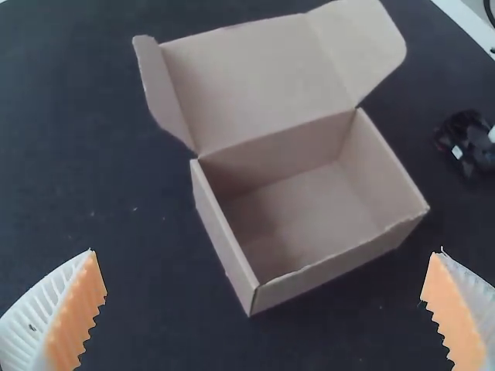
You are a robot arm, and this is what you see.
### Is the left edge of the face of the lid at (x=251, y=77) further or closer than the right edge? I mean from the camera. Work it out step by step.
Normal (right, down, forward): (0.20, -0.28, -0.94)
Result: Closer

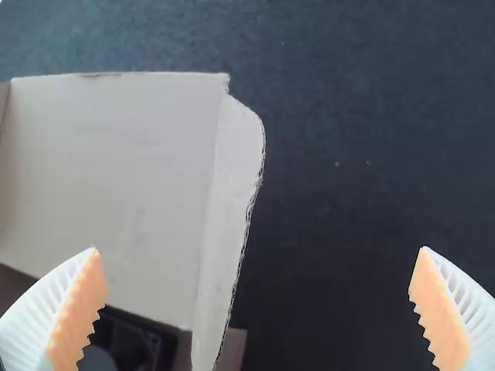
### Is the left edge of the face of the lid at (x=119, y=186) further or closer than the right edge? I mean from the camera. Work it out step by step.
Normal (right, down, forward): (-0.22, -0.13, -0.97)
Result: Further

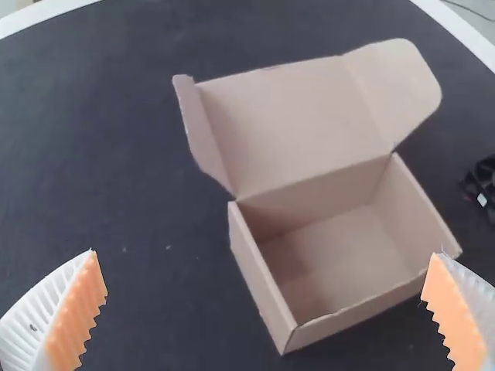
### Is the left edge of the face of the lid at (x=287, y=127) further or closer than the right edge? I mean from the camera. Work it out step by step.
Normal (right, down, forward): (0.16, -0.37, -0.91)
Result: Closer

